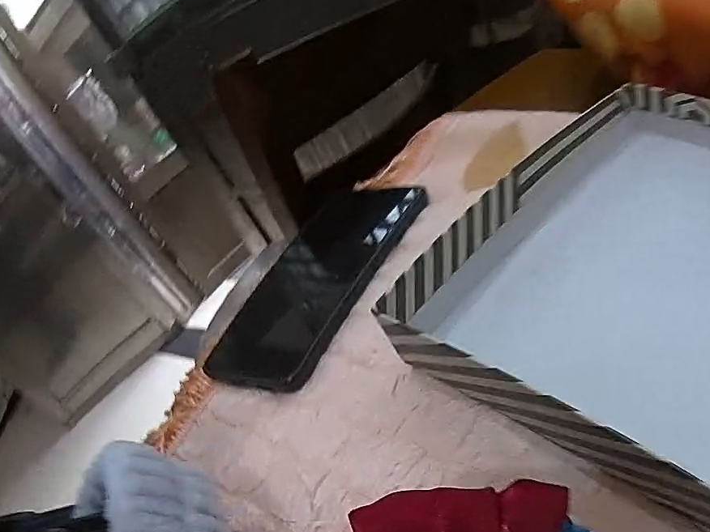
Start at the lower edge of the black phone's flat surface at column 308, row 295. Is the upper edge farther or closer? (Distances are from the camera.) farther
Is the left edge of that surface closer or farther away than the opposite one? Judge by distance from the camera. farther away
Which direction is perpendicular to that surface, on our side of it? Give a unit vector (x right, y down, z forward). x=-0.40, y=-0.73, z=-0.56
